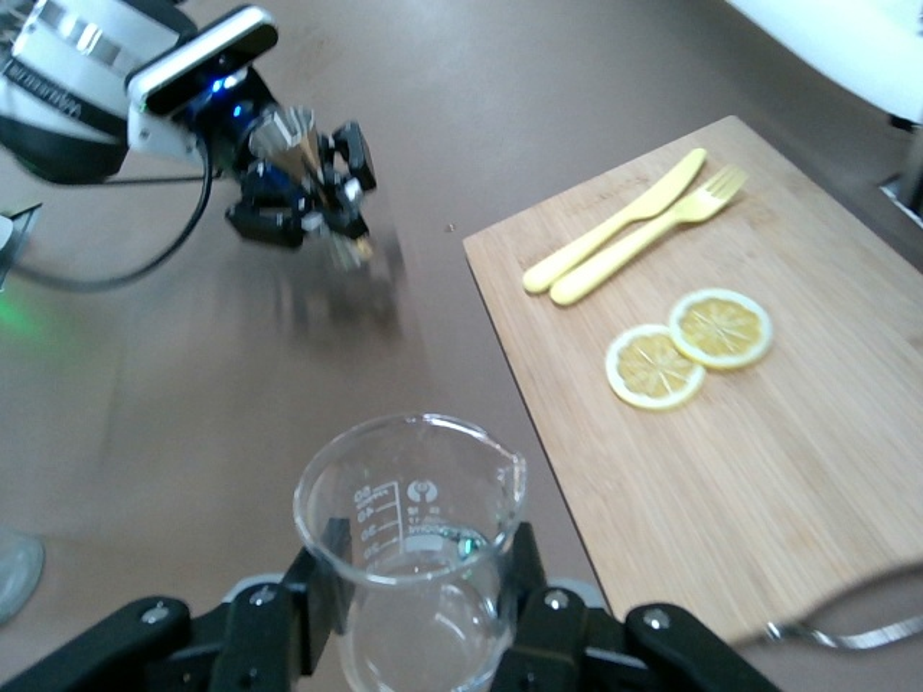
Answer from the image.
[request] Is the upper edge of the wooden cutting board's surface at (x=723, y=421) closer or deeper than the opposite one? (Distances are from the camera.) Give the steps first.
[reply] Normal (right, down, forward): (-0.33, -0.52, -0.79)
Result: Deeper
